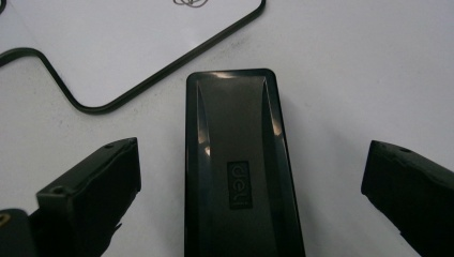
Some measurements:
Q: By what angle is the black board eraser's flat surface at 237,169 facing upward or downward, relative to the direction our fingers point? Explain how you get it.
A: Normal (right, down, forward): (-0.03, -0.38, -0.92)
Fingers: (-0.01, -0.31, 0.95)
Result: up by 40°
